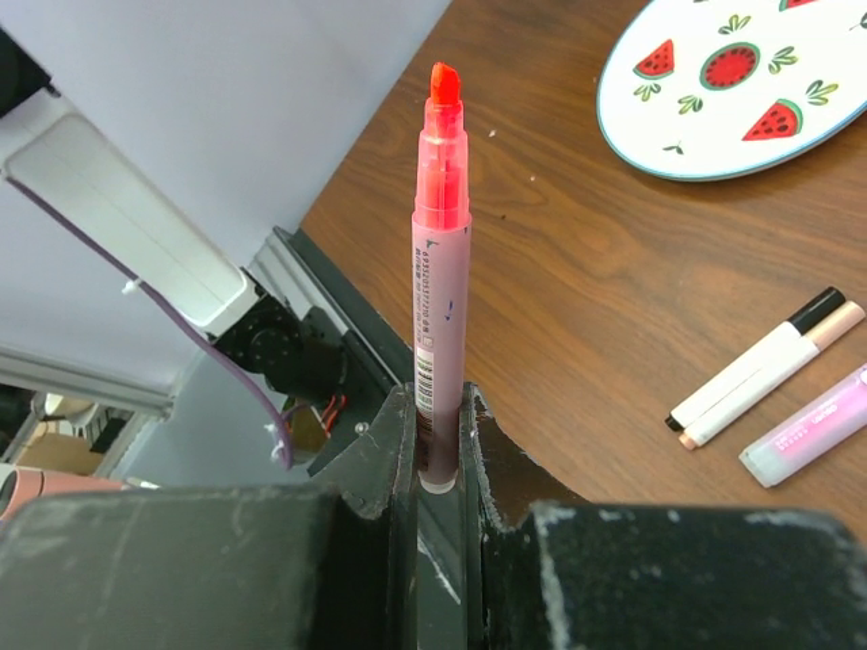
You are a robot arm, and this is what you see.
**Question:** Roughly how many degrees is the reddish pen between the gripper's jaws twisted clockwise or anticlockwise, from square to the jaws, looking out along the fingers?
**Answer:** 1° clockwise

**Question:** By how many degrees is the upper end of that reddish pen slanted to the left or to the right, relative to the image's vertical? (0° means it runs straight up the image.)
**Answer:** 1° to the right

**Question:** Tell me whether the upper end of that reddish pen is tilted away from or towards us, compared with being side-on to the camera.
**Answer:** towards us

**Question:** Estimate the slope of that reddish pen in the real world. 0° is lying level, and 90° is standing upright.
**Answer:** 43°

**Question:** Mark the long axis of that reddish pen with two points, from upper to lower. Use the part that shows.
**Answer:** [443, 63] and [436, 492]

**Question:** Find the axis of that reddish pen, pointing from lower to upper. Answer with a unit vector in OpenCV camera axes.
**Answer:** (0.01, -0.82, -0.57)

